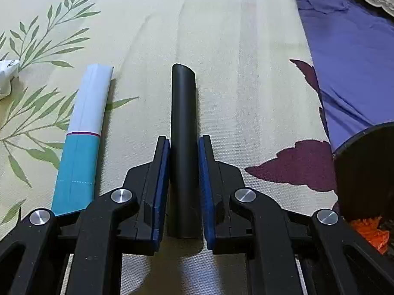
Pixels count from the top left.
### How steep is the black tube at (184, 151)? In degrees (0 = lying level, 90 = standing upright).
1 degree.

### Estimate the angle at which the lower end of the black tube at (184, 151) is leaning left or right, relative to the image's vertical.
Right by 1 degree.

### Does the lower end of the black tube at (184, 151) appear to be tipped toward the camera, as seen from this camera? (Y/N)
Y

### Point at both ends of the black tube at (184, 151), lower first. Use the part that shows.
(185, 238) and (182, 64)

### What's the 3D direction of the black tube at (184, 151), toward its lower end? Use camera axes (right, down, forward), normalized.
(0.04, 0.90, -0.43)

